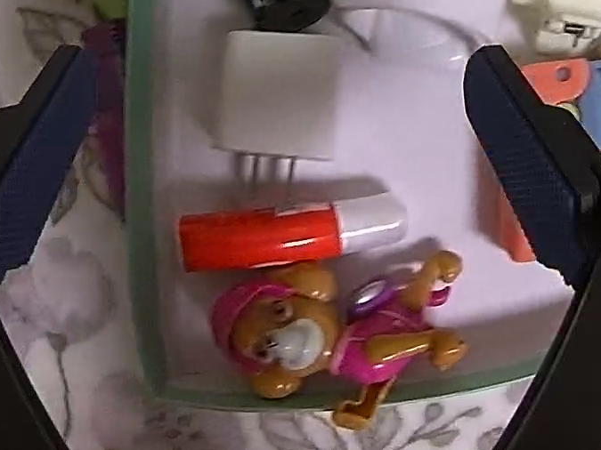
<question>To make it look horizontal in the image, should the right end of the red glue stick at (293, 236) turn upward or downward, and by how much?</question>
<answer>turn it 8° down</answer>
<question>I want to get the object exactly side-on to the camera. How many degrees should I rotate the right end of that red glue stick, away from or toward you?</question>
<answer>turn it 3° toward me</answer>
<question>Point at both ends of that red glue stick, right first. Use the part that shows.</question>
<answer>(406, 215) and (178, 247)</answer>
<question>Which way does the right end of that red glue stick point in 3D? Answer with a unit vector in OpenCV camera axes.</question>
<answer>[0.99, -0.15, 0.07]</answer>
